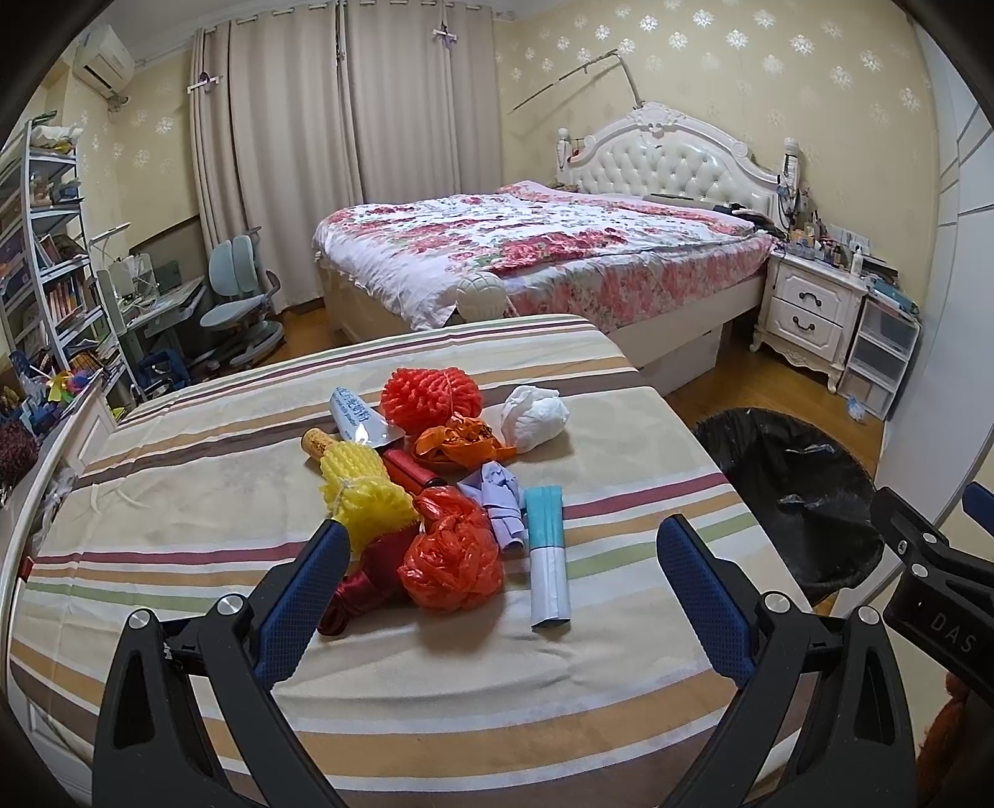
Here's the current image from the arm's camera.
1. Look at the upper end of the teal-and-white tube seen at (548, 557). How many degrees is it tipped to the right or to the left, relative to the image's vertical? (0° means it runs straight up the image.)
3 degrees left
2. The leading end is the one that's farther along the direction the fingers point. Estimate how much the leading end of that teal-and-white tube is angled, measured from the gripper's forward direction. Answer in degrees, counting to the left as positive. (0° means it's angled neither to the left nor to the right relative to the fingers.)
-3
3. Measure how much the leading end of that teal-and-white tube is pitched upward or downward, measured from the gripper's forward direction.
22 degrees up
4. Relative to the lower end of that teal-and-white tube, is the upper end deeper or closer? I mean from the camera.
deeper
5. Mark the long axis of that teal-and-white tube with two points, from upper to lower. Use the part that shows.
(544, 486) and (550, 628)
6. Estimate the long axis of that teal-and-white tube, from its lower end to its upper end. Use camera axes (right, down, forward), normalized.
(0.05, -0.57, 0.82)
